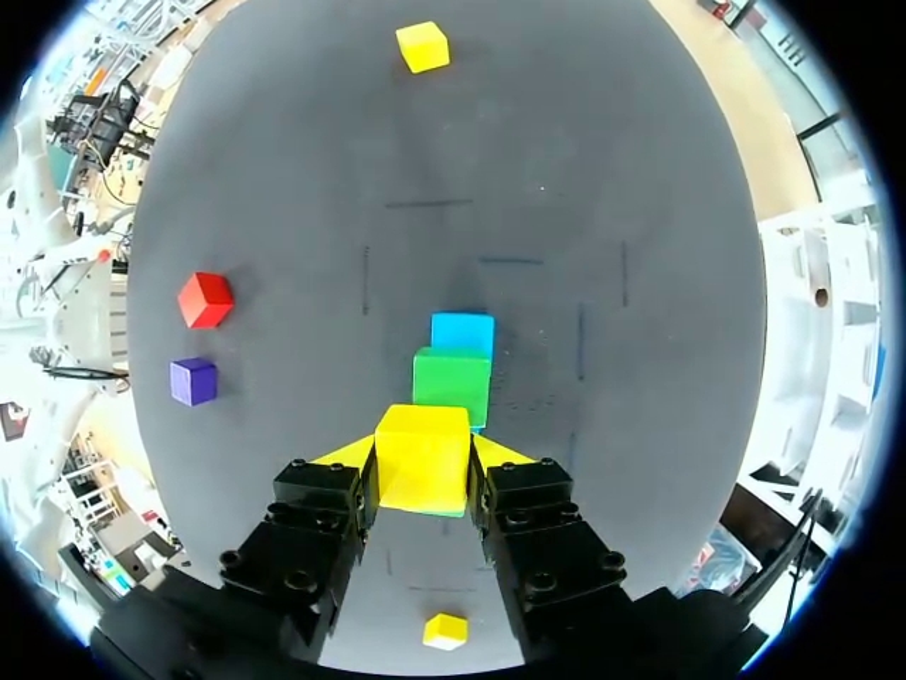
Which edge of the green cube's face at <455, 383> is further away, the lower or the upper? Lower
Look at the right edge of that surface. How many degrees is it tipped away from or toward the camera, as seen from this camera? 3° toward
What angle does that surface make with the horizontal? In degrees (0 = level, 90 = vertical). 1°
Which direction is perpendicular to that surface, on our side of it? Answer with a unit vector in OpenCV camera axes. [-0.06, 0.10, -0.99]
